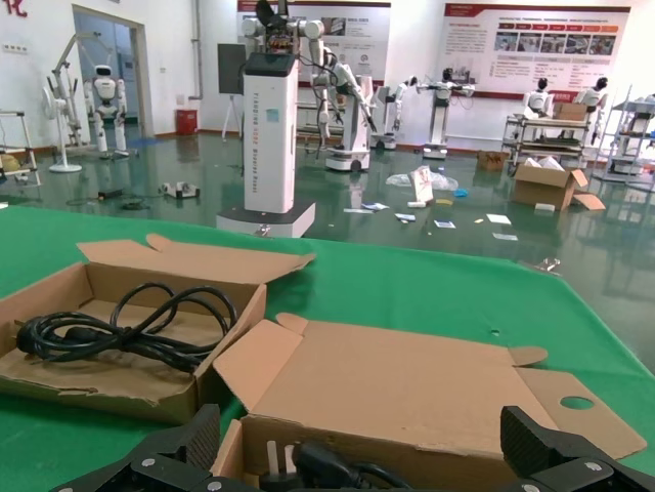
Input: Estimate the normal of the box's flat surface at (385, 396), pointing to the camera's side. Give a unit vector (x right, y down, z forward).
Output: x=0.10, y=-0.98, z=-0.15
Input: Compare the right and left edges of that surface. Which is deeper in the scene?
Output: the right edge
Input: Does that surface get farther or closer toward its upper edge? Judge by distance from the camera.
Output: farther
